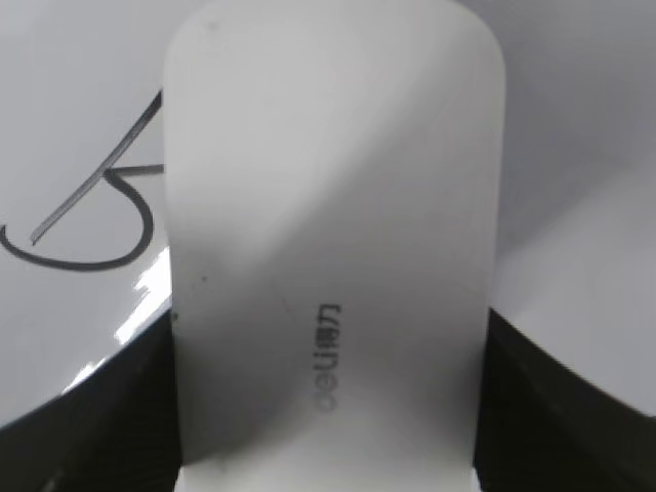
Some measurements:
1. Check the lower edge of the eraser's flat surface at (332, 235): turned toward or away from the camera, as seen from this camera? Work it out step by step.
Normal (right, down, forward): [0.00, 0.22, -0.97]
Result: Away.
